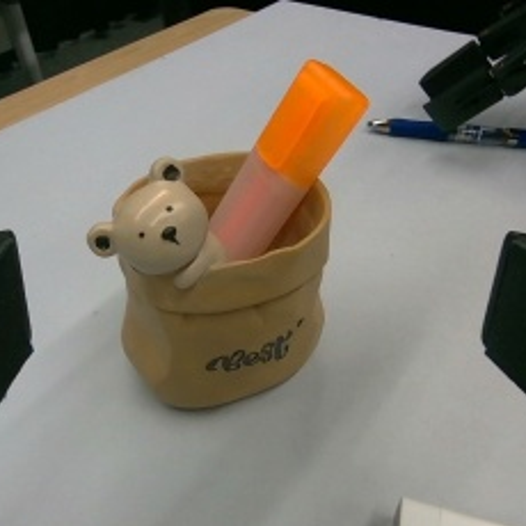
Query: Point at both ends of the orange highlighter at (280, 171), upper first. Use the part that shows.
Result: (343, 75) and (223, 258)
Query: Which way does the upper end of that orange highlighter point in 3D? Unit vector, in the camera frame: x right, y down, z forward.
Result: (0.51, -0.71, -0.48)
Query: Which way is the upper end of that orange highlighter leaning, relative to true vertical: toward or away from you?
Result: away
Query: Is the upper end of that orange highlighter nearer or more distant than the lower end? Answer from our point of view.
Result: nearer
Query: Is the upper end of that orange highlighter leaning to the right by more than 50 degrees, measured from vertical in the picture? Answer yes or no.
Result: no
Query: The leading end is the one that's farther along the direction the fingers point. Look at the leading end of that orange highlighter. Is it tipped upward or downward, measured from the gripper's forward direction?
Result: down
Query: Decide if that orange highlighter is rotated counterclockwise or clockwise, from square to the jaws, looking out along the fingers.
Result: CW
